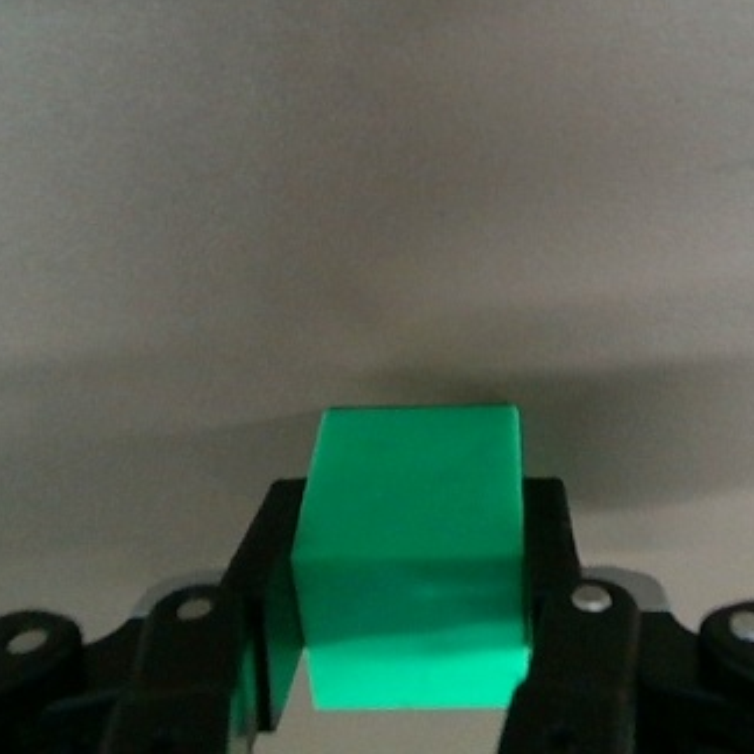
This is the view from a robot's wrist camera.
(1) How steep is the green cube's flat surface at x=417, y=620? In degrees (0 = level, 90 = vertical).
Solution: 4 degrees
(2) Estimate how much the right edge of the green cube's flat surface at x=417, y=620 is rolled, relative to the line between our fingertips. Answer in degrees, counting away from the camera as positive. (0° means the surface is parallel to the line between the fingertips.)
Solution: -3
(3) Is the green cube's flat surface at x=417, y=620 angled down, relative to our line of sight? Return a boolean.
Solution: True
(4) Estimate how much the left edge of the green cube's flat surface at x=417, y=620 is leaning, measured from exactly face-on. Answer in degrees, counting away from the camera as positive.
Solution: 7
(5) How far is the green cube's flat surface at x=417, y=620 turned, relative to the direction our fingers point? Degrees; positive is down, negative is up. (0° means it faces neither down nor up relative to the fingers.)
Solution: 15
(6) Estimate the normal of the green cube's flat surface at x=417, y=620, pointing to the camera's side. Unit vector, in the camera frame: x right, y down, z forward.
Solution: [-0.13, 0.54, -0.83]
